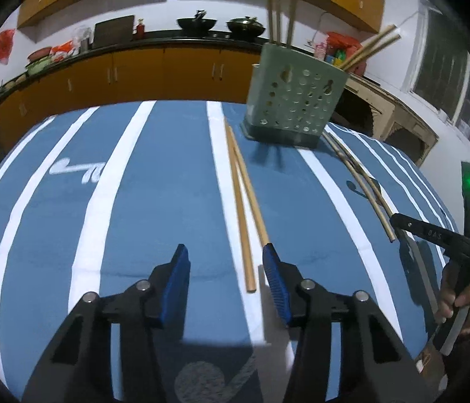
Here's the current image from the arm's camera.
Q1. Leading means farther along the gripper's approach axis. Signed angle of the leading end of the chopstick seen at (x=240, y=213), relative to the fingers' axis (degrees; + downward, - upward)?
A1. -33

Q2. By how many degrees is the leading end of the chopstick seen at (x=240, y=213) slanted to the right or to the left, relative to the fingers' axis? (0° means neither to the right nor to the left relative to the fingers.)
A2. 4 degrees left

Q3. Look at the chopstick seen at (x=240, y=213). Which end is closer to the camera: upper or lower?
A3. lower

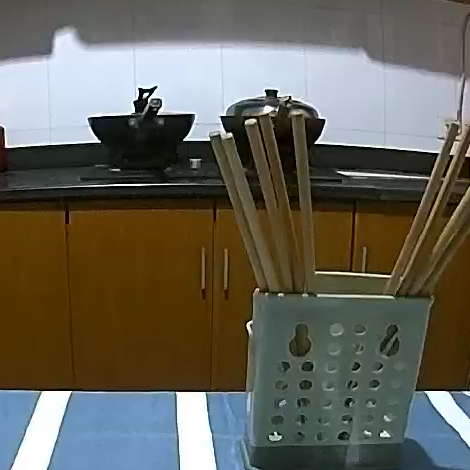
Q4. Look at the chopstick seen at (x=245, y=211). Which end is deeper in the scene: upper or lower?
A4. lower

